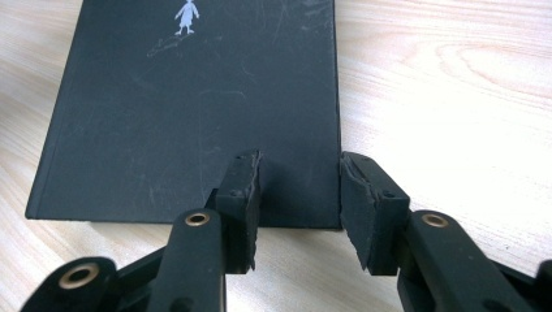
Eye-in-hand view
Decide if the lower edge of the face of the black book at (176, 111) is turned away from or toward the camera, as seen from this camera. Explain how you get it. Normal (right, down, forward): x=-0.13, y=-0.29, z=-0.95
Result: Toward
